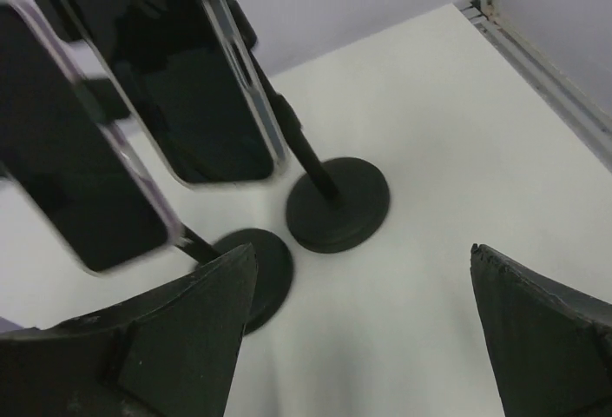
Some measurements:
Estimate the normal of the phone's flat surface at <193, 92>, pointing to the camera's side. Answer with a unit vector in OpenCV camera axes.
x=-0.43, y=0.53, z=-0.73
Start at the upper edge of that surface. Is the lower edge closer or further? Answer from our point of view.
further
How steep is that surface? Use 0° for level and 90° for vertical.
66 degrees
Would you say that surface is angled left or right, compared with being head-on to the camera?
left
